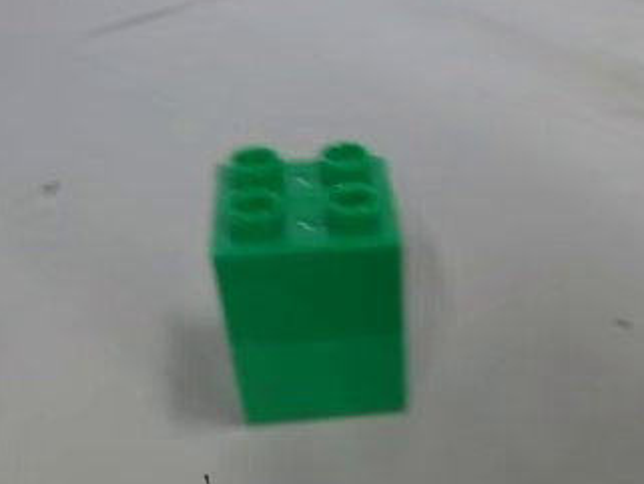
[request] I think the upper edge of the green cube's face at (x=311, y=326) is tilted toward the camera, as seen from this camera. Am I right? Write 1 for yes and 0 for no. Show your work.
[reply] Normal (right, down, forward): [0.08, 0.47, -0.88]
Result: 1
